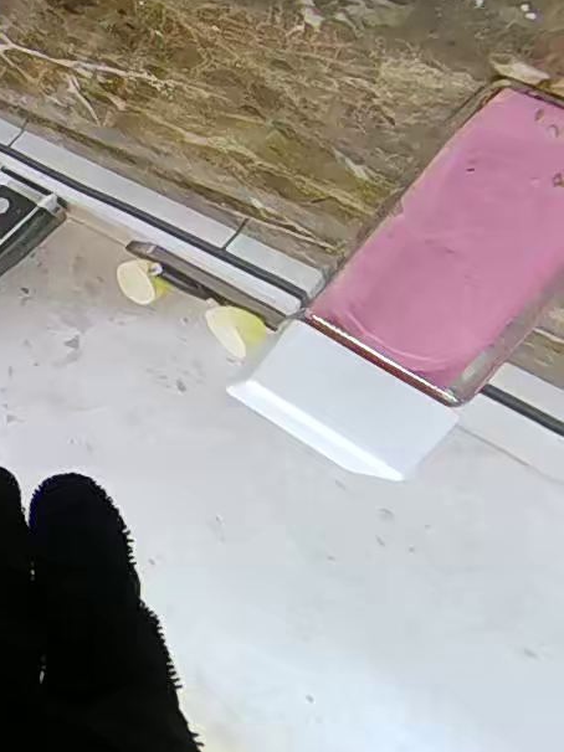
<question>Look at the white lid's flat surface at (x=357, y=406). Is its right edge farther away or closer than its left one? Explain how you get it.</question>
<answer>Normal (right, down, forward): x=0.38, y=-0.07, z=-0.92
Result: Farther away.</answer>
